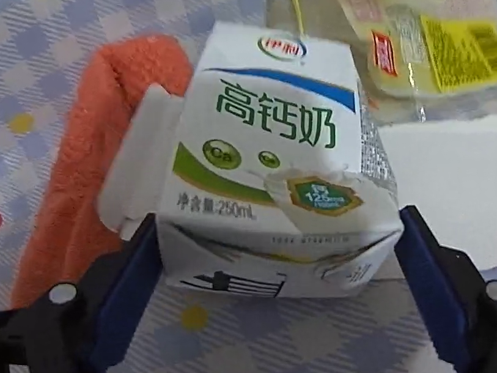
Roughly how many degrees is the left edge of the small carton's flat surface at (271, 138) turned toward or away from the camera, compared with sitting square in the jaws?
Toward by 14°.
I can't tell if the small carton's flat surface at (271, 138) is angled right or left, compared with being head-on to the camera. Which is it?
Right.
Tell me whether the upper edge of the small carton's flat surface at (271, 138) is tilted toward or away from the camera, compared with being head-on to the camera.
Away.
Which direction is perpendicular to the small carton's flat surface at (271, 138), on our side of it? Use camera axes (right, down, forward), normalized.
[0.19, -0.56, -0.81]
